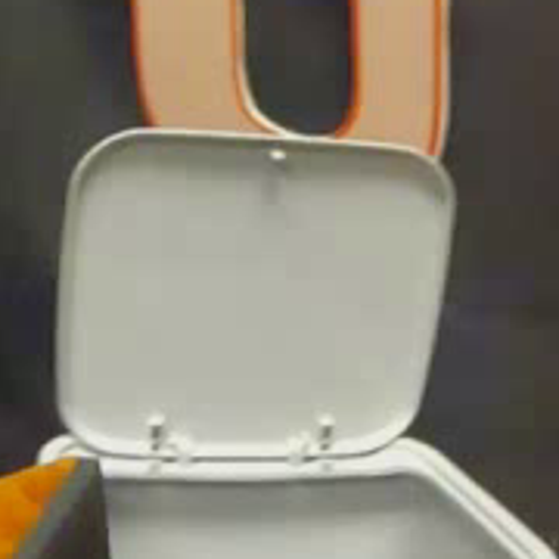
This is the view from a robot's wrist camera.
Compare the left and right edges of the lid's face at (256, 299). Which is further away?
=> Right.
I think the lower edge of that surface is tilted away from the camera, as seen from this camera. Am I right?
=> Yes.
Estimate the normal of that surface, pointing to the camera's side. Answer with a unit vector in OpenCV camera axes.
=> x=0.21, y=0.30, z=-0.93
